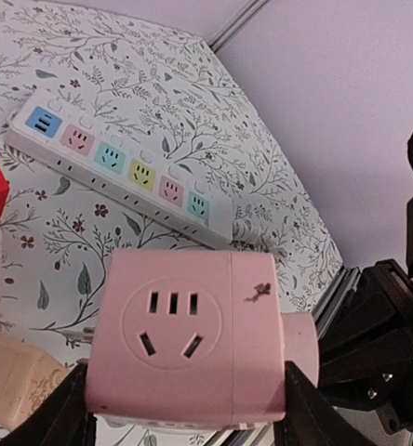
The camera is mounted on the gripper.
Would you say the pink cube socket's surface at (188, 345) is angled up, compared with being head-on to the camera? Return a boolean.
True
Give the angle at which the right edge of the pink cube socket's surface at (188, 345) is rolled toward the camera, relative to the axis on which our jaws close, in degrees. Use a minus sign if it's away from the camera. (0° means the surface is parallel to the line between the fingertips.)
2
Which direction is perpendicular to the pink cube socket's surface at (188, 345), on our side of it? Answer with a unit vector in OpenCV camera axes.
x=0.03, y=-0.65, z=-0.76
